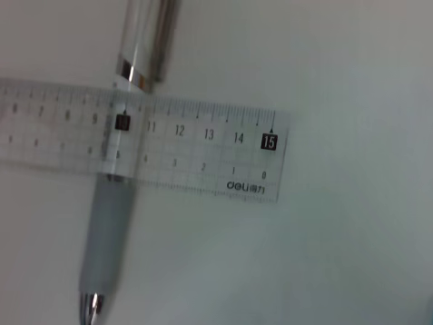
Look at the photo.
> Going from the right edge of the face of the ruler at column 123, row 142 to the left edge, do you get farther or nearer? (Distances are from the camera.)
farther
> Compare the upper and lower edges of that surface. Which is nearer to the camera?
the lower edge
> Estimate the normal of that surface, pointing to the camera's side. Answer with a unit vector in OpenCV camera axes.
[-0.34, -0.13, -0.93]
